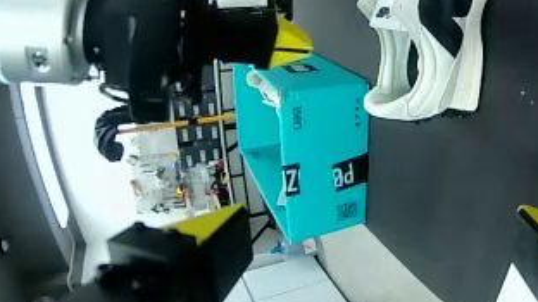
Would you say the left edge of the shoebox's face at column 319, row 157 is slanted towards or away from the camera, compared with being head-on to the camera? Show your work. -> Normal (right, down, forward): [0.29, 0.40, -0.87]
Result: Towards.
